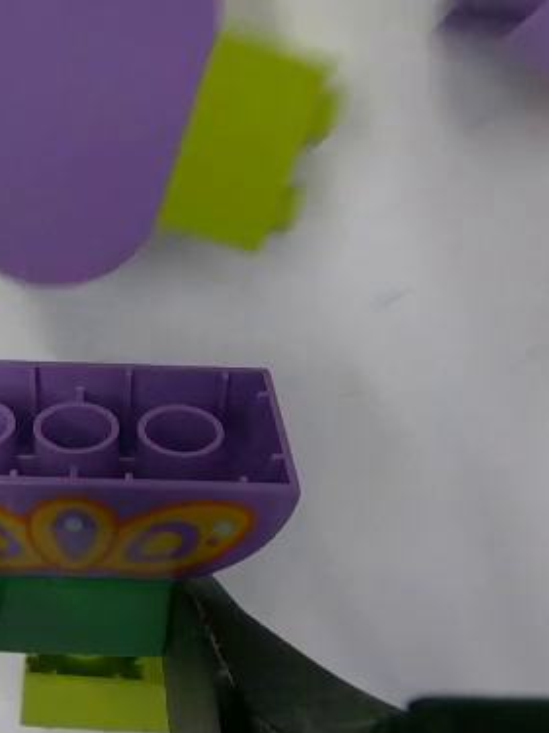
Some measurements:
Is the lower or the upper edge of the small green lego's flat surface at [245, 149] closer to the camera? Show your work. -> Normal (right, down, forward): [0.23, 0.44, -0.87]
Result: upper
